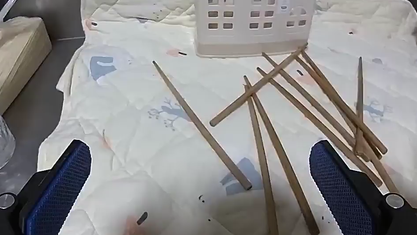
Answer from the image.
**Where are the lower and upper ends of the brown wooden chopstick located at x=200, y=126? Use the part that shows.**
x=249, y=189 and x=152, y=62

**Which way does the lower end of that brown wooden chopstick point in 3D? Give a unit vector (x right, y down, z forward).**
(0.50, 0.62, -0.60)

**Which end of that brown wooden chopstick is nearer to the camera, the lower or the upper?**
The lower end.

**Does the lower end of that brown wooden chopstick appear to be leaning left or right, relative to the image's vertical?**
Right.

